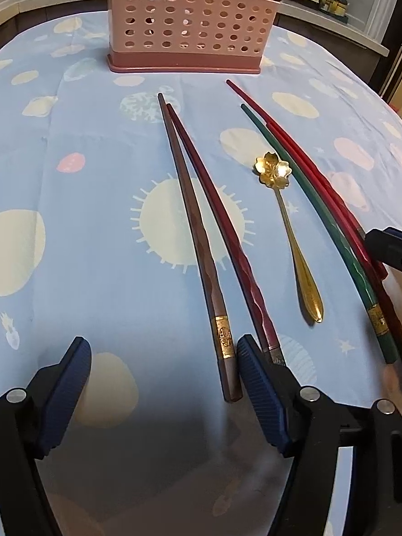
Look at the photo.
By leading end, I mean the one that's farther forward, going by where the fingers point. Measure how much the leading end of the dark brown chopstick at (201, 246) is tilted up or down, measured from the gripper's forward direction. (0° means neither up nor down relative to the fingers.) Up by 48°
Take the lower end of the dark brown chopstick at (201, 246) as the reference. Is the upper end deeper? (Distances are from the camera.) Yes
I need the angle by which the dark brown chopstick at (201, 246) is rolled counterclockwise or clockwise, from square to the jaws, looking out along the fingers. Counterclockwise by 11°
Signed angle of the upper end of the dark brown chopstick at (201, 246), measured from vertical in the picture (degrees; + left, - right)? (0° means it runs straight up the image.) 14
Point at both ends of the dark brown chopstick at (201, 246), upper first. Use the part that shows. (158, 93) and (235, 401)
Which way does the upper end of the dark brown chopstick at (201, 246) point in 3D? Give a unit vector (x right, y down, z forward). (-0.21, -0.89, 0.40)
